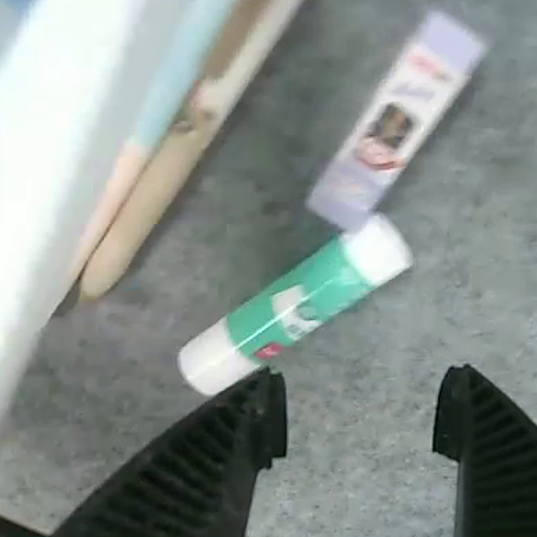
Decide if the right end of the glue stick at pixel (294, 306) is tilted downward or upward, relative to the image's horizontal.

Up.

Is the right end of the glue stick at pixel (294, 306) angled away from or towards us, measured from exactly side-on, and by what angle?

Towards by 28°.

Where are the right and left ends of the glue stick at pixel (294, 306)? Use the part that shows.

(400, 234) and (186, 381)

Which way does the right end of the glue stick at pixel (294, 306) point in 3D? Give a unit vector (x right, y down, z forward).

x=0.72, y=-0.53, z=-0.45

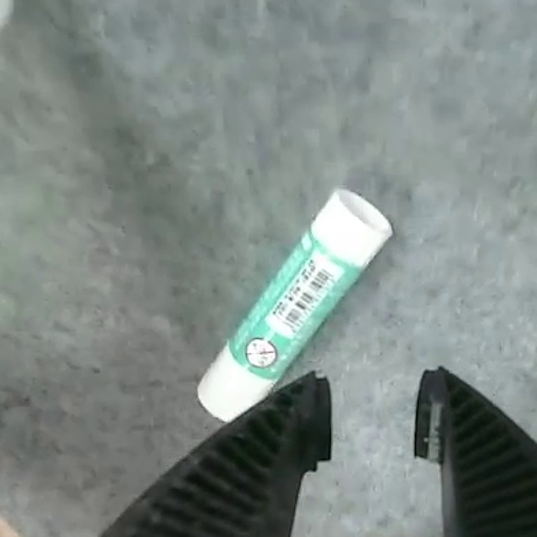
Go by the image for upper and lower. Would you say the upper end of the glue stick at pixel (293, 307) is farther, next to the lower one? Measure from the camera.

No.

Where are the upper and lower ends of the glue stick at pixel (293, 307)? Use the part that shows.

(371, 202) and (212, 415)

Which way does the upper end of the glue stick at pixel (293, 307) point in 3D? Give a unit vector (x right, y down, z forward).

x=0.52, y=-0.75, z=-0.41

